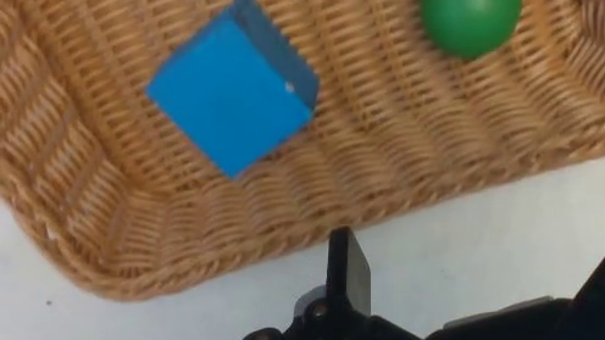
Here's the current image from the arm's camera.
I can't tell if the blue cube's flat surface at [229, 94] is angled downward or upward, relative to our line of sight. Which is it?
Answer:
Down
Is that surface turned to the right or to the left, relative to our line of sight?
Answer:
Left
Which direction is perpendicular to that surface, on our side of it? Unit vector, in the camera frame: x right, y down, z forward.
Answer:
x=-0.09, y=0.41, z=-0.91
